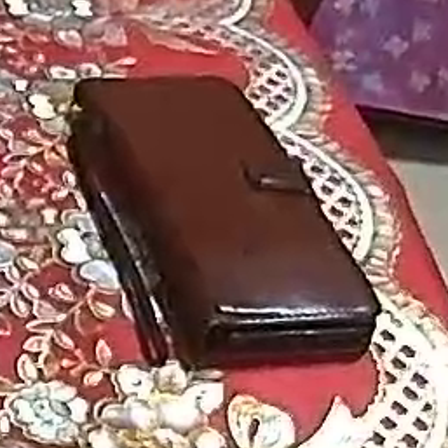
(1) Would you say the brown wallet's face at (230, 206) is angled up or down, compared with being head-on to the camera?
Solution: up
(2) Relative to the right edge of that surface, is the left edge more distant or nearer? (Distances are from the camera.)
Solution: nearer
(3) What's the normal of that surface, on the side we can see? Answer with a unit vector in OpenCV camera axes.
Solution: x=0.21, y=-0.77, z=-0.60
